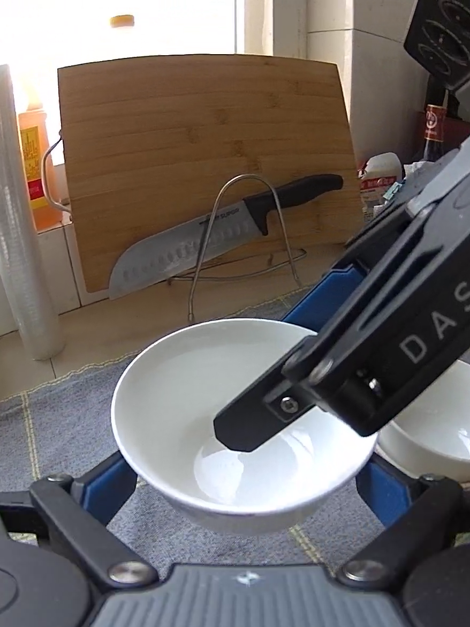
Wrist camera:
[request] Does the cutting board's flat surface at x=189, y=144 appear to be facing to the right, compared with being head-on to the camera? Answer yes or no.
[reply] yes
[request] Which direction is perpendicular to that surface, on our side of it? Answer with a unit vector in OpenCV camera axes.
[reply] (0.38, 0.12, -0.92)
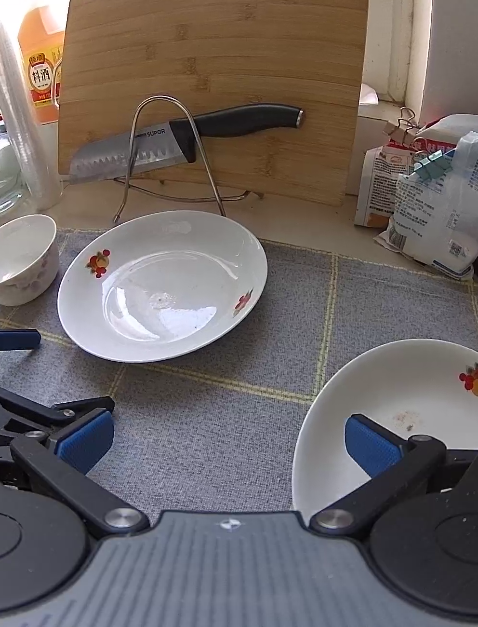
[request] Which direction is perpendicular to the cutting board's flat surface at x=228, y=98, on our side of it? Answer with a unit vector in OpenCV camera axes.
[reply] (-0.35, 0.41, -0.84)
